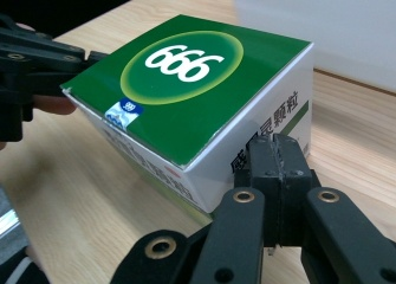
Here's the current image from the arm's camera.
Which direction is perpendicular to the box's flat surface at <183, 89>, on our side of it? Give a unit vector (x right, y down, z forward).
[-0.27, -0.61, -0.74]
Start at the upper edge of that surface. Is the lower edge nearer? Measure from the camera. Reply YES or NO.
YES
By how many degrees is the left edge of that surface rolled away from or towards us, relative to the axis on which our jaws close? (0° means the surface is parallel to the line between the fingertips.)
away from us by 7°
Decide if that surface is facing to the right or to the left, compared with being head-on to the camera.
to the left
